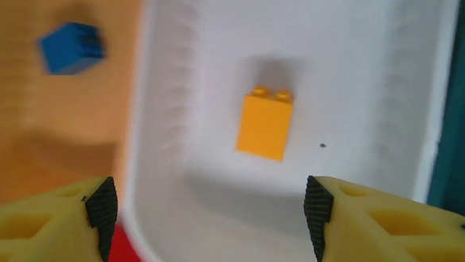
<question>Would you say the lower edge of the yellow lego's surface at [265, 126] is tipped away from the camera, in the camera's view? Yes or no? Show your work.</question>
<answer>Normal (right, down, forward): [-0.25, 0.20, -0.95]
Result: yes</answer>
